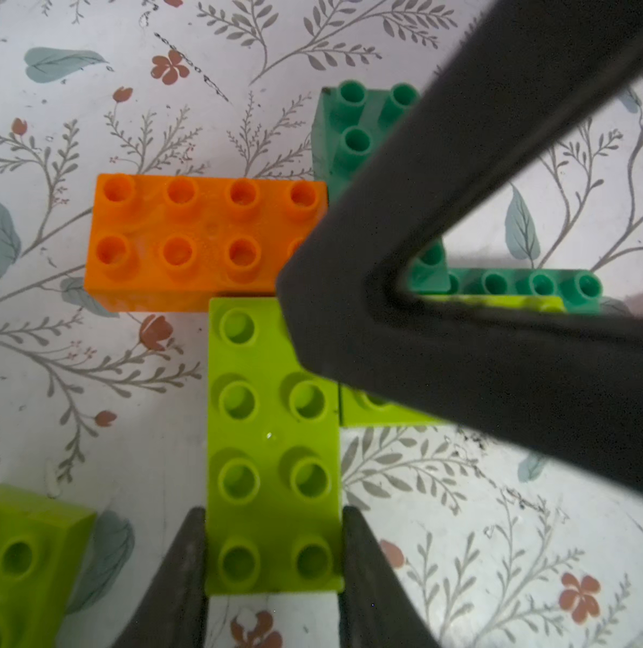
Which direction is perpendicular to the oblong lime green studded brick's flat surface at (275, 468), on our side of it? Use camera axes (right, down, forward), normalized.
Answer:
(0.17, -0.28, -0.94)
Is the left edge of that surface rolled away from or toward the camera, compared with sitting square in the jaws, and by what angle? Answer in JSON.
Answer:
{"direction": "toward", "degrees": 4}
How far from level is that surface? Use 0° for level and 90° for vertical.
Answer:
1 deg
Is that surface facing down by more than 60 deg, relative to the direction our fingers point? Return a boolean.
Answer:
False
